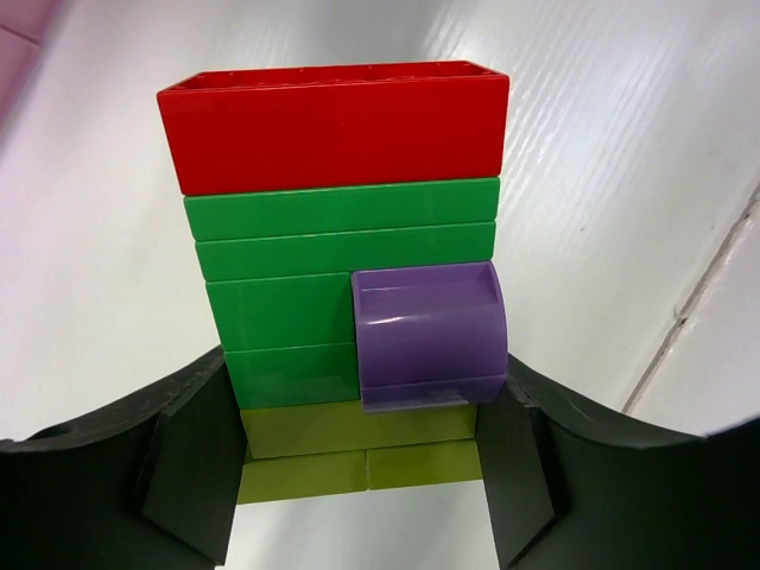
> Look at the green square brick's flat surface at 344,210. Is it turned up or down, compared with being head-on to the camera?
down
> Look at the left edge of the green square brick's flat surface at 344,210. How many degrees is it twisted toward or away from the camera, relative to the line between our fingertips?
toward by 5°
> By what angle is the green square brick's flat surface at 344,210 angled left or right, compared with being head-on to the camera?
right by 2°
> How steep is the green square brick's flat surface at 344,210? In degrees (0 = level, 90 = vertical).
22°
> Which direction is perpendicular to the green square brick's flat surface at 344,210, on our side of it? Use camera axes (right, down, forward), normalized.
(0.09, 0.51, -0.86)
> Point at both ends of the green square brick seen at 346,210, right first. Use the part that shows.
499,199 and 187,223
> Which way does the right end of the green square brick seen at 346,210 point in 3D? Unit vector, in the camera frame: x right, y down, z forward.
(0.99, -0.09, 0.06)
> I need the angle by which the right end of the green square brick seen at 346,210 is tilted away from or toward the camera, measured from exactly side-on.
0°
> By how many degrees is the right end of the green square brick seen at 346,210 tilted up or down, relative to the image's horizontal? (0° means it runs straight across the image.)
up by 4°
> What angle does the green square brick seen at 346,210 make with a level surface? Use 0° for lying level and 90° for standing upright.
6°
